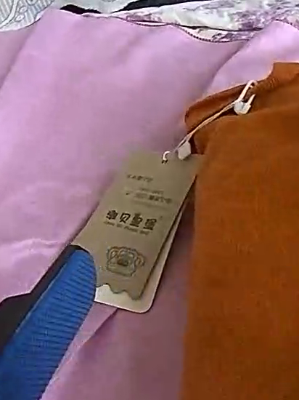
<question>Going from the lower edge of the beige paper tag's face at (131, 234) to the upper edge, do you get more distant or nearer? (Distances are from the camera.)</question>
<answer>more distant</answer>
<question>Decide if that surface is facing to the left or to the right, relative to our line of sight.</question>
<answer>left</answer>
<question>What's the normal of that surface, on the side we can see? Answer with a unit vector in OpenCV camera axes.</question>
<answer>(-0.36, -0.60, -0.71)</answer>
